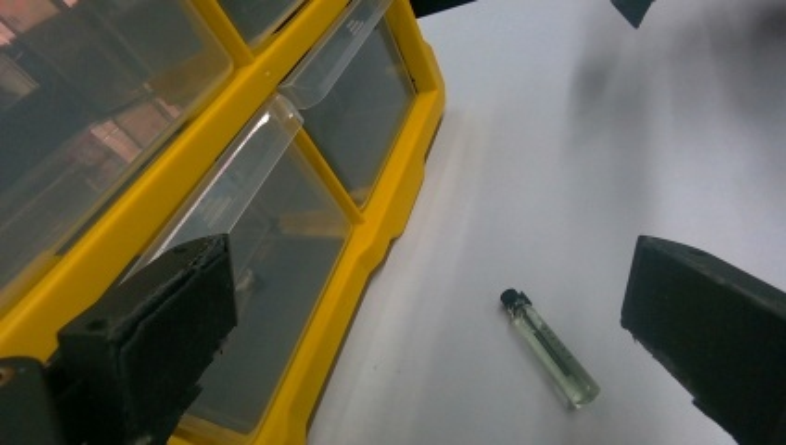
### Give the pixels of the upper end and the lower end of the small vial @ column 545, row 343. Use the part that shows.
column 505, row 292 and column 590, row 402

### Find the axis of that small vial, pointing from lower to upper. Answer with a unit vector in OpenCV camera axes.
x=-0.35, y=-0.59, z=0.73

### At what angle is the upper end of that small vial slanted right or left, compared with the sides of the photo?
38 degrees left

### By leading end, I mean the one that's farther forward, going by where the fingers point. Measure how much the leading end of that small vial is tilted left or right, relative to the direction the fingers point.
22 degrees left

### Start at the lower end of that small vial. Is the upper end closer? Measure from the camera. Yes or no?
no

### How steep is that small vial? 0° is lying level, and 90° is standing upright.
2 degrees

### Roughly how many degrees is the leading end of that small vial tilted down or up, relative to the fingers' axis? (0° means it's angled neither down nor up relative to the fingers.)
22 degrees up

